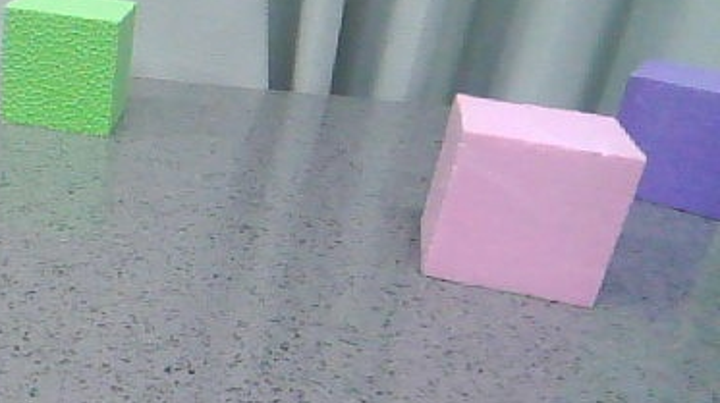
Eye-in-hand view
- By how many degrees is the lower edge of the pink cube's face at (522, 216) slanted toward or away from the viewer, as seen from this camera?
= 20° away
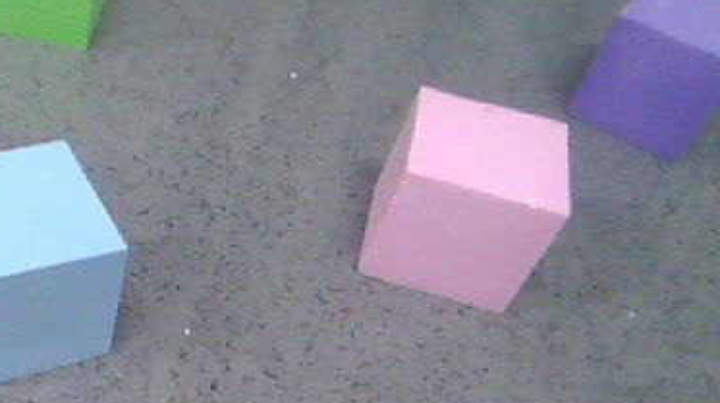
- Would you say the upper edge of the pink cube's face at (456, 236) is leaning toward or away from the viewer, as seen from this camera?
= toward
